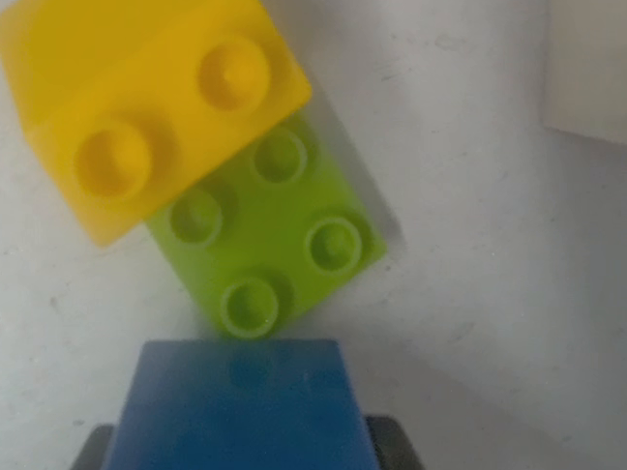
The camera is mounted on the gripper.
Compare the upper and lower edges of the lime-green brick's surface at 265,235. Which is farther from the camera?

the lower edge

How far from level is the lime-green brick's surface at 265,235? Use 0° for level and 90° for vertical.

2 degrees

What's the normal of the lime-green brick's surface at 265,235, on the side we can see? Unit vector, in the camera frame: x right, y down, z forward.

x=0.29, y=0.29, z=-0.91

